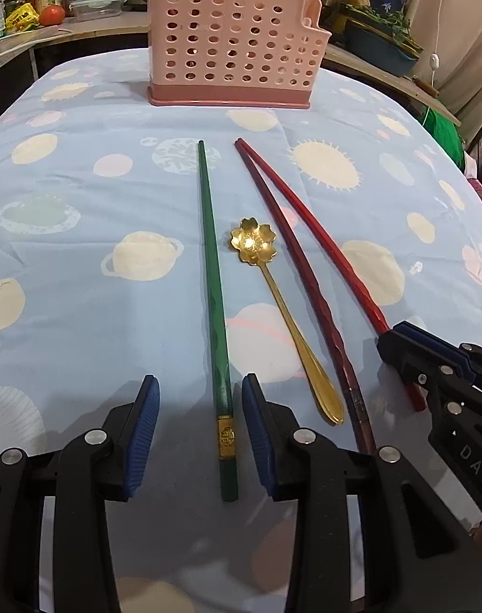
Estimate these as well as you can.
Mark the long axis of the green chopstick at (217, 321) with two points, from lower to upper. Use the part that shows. (229, 501) and (200, 140)
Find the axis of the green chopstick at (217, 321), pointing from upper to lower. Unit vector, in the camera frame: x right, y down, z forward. [0.11, 0.90, -0.42]
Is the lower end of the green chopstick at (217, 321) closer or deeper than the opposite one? Closer.
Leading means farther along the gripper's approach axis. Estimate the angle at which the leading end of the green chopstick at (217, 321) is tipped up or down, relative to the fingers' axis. Up by 49°.
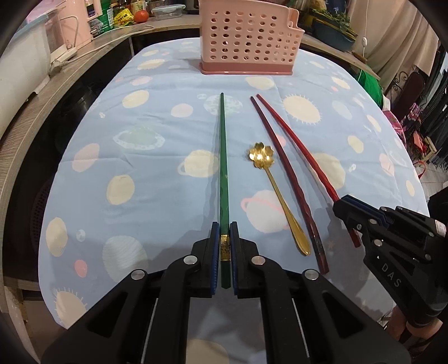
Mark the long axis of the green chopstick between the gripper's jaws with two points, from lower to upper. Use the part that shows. (226, 288) and (221, 93)
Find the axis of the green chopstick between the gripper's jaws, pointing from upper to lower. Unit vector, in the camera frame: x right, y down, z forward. [0.02, 0.81, -0.58]
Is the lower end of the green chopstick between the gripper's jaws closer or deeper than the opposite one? Closer.
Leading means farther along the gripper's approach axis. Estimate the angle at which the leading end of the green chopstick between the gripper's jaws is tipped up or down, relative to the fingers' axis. Up by 39°.
